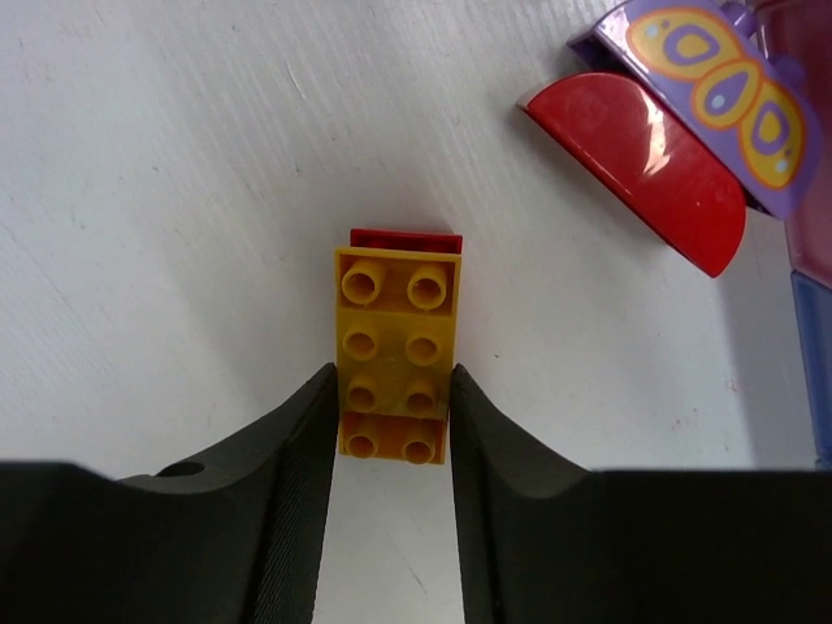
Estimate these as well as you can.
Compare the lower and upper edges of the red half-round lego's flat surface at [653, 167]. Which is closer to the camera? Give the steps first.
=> Normal (right, down, forward): [-0.12, 0.39, -0.91]
Result: upper
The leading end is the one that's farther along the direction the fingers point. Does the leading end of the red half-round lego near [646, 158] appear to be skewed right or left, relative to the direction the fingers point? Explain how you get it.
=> Ends: left [549, 69]; right [747, 252]
Axis, right to left (right, down, forward): [-0.78, -0.60, -0.16]
Fingers: [0.01, -0.77, 0.64]
Result: left
